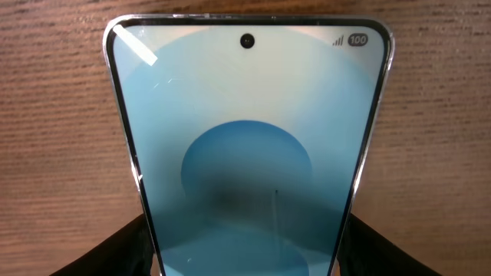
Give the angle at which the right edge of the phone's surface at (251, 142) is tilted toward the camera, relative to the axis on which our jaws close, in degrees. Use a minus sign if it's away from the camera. 0
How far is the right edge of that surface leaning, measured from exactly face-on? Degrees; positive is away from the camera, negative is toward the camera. 1
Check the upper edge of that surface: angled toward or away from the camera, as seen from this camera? Toward the camera.
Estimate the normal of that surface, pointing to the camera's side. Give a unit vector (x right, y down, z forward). (0.00, 0.42, -0.91)
